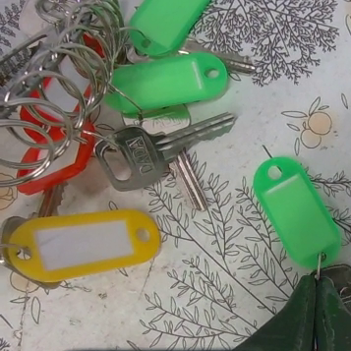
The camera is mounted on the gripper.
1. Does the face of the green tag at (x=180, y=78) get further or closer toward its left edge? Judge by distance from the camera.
further
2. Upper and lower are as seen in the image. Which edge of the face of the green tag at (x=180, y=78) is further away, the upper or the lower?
the upper edge
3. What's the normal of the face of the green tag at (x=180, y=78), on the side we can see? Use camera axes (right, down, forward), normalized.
(-0.20, -0.31, -0.93)
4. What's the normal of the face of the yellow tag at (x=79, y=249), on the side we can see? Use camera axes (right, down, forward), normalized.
(0.52, -0.38, -0.77)
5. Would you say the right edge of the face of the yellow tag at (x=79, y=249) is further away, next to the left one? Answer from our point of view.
yes
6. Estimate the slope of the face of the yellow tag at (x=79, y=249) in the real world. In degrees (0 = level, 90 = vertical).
52°
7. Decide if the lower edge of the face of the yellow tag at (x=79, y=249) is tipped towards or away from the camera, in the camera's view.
towards the camera
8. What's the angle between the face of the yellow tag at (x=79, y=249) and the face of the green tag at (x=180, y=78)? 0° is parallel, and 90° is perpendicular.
44°
